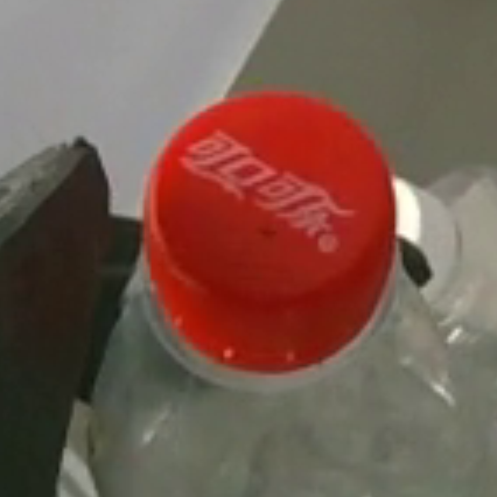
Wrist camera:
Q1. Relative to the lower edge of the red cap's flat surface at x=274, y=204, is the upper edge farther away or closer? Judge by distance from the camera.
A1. Farther away.

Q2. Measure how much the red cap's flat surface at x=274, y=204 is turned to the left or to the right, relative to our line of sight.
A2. 3 degrees left.

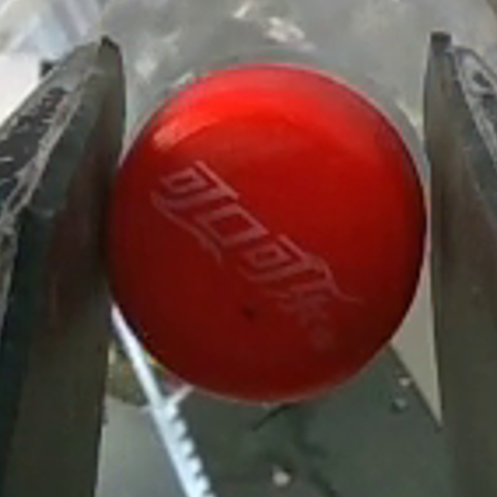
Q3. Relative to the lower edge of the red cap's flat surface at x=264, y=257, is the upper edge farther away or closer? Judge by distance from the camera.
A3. Closer.

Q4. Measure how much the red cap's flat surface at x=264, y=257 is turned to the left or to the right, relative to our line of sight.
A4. 4 degrees left.

